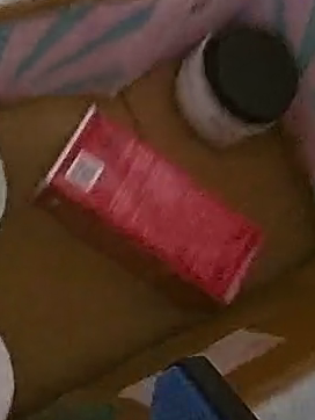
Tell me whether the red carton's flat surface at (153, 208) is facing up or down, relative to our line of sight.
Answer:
Up
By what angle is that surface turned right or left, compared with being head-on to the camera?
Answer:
22 degrees right
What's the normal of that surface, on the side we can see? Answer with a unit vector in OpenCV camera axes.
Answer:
x=0.38, y=-0.13, z=-0.92
